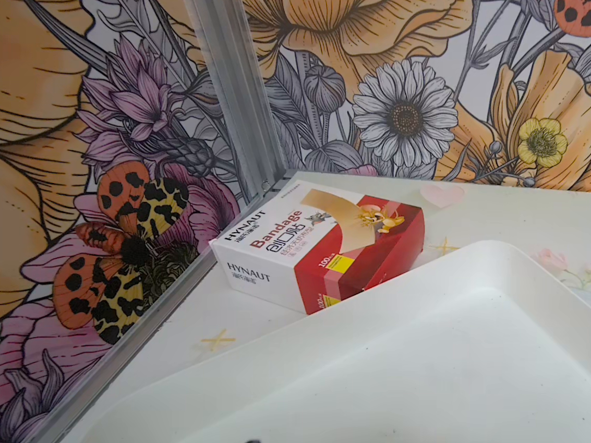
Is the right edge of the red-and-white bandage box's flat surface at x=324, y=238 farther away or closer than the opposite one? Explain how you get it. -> Normal (right, down, forward): [-0.21, -0.83, -0.51]
Result: closer
